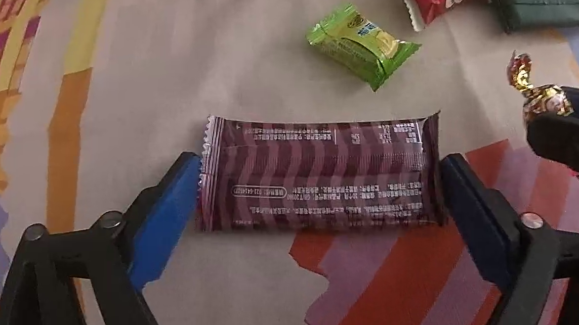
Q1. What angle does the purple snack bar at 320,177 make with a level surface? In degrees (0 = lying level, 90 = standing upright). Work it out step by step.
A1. Ends: right 441,172; left 198,171
Axis, left to right (right, down, forward): (0.99, 0.02, -0.13)
Up: (-0.07, -0.25, -0.97)
Result: 3°

